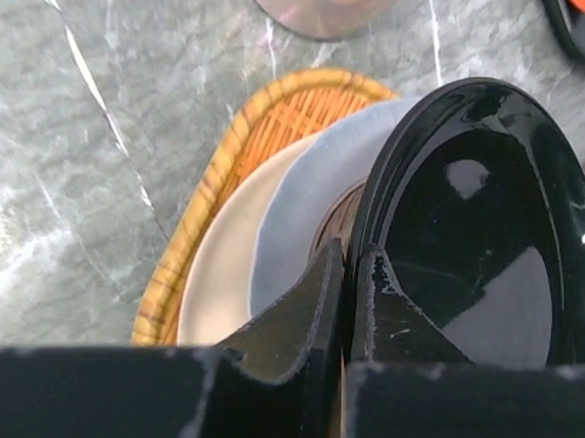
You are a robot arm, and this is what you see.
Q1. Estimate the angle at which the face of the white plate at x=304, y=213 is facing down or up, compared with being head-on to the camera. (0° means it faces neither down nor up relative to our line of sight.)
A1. 8 degrees up

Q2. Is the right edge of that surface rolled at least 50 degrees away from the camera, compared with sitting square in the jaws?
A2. no

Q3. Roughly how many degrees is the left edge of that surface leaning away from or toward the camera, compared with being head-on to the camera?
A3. 23 degrees toward the camera

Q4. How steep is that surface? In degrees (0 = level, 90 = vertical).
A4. 4 degrees

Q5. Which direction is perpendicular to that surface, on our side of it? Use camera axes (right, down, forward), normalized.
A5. (0.37, -0.12, -0.92)

